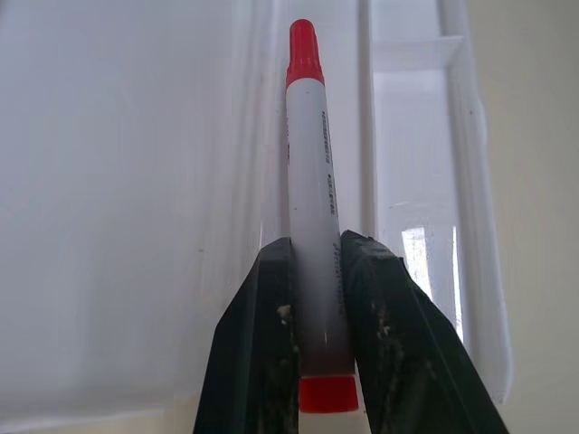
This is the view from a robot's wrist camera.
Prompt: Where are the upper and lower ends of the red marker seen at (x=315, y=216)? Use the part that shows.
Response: (x=300, y=20) and (x=329, y=411)

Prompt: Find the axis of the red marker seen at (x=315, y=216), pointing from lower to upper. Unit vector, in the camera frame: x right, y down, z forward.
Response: (-0.03, -0.87, 0.49)

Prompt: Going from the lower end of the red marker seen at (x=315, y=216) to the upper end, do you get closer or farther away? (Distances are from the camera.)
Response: Farther away

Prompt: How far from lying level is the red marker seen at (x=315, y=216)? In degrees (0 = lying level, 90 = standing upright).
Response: 13°

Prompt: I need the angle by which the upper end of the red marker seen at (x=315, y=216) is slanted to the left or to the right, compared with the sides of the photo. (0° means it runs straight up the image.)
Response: To the left by 4°

